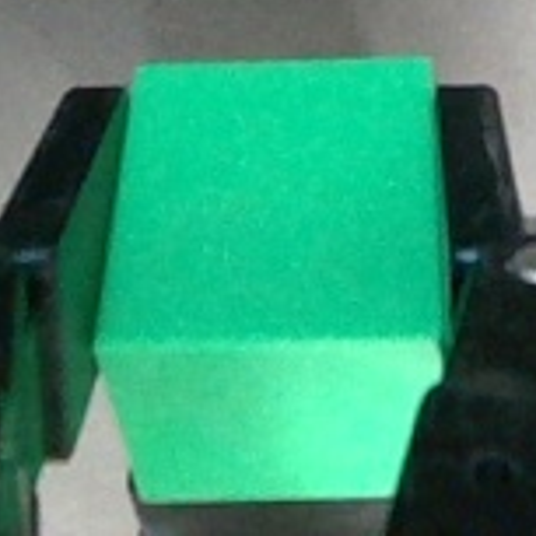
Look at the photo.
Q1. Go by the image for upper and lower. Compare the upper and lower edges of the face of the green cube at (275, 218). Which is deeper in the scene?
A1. upper

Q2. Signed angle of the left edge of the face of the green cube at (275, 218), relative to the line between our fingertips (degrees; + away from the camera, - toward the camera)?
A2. 0

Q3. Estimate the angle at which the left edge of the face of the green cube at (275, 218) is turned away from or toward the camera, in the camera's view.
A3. 4 deg away

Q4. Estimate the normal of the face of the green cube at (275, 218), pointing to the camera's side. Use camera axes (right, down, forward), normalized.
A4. [-0.07, -0.48, -0.87]

